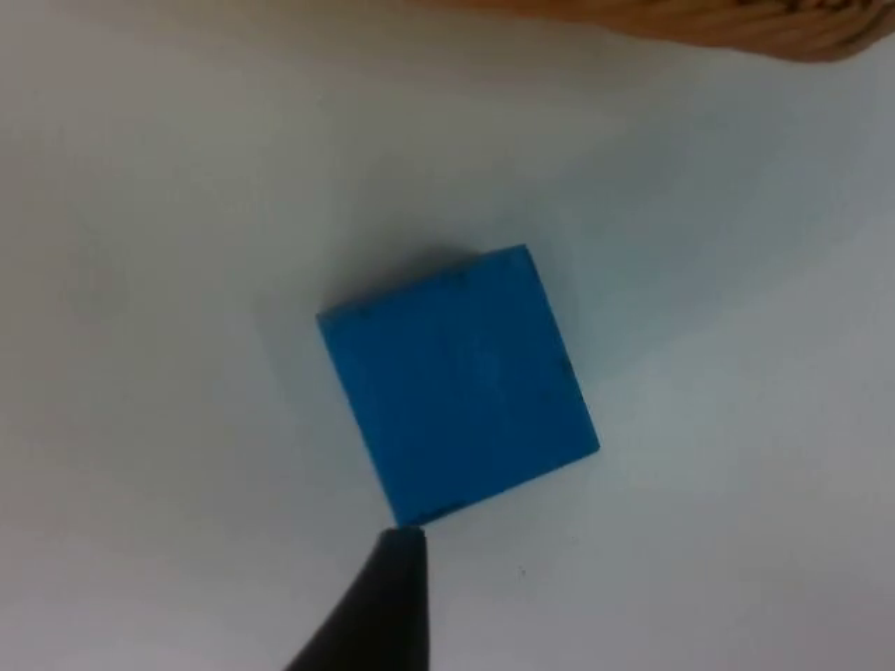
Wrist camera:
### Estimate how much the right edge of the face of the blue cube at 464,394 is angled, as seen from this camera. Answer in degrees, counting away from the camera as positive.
10

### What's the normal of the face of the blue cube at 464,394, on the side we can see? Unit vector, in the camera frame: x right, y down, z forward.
(0.15, 0.03, -0.99)

